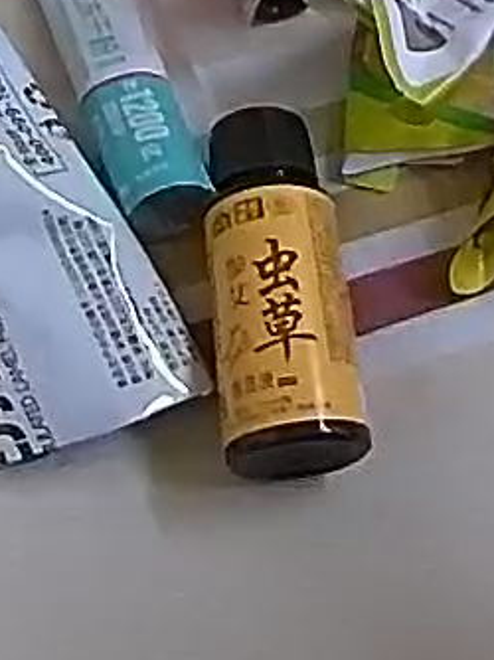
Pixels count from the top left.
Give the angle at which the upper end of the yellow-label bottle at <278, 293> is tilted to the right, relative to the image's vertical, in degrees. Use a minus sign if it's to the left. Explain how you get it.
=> Ends: upper <252, 106>; lower <302, 477>
Result: -8
